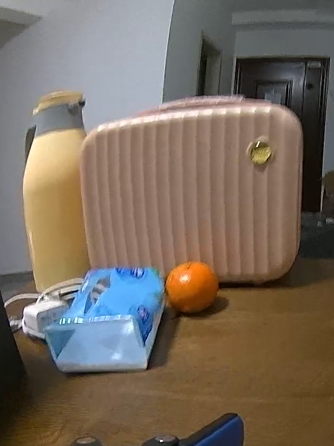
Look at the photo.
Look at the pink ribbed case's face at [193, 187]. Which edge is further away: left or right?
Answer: The left edge.
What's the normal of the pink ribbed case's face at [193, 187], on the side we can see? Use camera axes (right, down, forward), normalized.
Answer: [-0.32, 0.21, -0.93]
